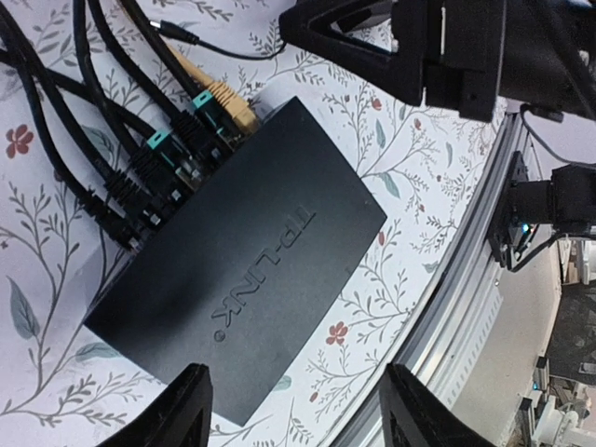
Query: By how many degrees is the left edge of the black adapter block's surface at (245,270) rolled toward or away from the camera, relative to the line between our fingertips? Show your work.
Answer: Normal (right, down, forward): x=0.54, y=-0.02, z=-0.84
Line between the fingertips: x=1.00, y=0.00, z=0.00
Result: 32 degrees toward.
